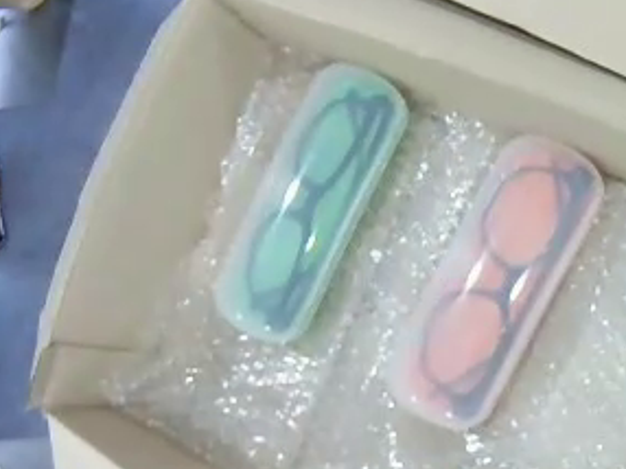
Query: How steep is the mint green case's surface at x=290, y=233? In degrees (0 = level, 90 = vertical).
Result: 2 degrees
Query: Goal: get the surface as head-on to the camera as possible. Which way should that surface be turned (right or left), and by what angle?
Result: turn it right by 29 degrees
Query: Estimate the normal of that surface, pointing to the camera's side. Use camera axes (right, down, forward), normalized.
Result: [-0.45, -0.16, -0.88]
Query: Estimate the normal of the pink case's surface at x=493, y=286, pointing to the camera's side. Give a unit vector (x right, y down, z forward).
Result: [-0.43, -0.16, -0.89]
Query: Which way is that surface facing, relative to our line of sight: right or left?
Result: left
